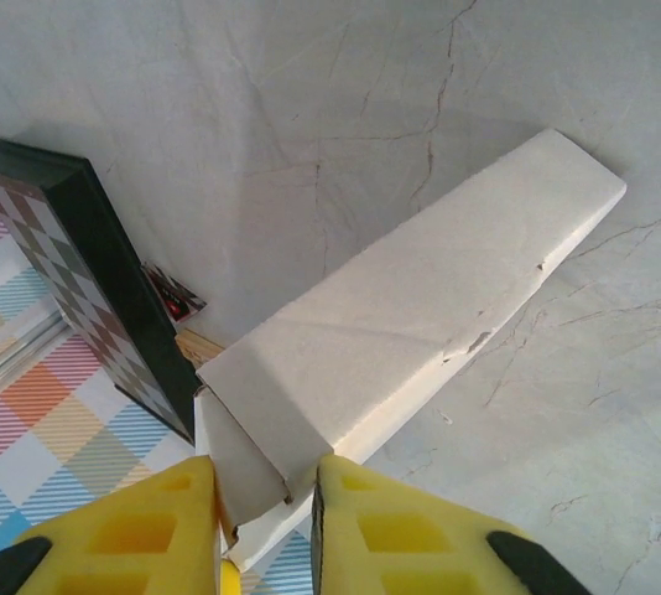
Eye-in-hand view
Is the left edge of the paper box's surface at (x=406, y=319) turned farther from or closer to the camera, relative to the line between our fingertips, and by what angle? 2° closer.
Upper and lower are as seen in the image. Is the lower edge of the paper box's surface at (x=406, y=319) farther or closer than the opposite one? Closer.
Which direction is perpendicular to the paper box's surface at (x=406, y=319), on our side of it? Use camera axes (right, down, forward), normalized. x=0.14, y=-0.54, z=-0.83
